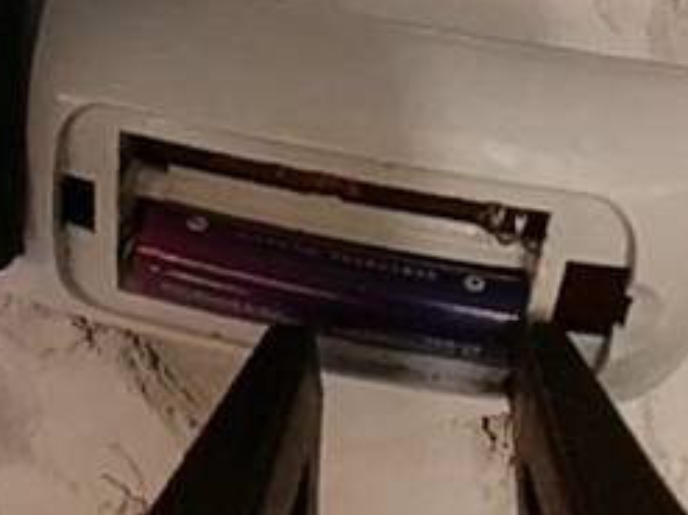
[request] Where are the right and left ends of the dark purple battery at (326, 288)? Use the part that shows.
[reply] (523, 326) and (131, 238)
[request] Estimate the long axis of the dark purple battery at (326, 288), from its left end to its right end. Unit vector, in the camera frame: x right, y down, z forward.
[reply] (0.97, 0.21, -0.09)
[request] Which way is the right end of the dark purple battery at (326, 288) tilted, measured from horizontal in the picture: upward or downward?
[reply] Down.
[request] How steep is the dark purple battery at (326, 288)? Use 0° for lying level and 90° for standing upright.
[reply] 9°.
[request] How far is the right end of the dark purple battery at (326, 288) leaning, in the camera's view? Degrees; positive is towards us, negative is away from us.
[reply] 6
